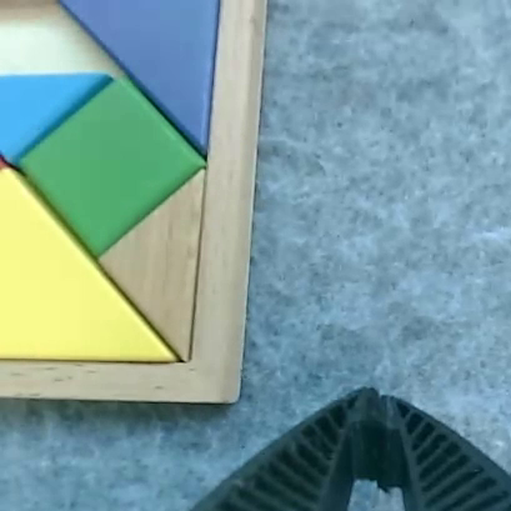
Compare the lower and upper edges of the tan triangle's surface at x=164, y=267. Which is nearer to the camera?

Lower

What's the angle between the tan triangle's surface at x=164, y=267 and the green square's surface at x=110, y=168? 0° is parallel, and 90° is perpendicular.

1 degree

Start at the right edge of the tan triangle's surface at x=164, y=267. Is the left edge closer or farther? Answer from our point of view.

Farther

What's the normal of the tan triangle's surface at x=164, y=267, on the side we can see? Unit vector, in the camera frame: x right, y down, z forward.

x=-0.28, y=-0.22, z=-0.94

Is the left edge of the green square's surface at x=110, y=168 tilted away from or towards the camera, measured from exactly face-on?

Away

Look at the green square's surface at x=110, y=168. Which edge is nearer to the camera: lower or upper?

Lower

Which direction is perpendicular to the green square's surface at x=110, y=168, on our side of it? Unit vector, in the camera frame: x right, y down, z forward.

x=-0.30, y=-0.23, z=-0.93

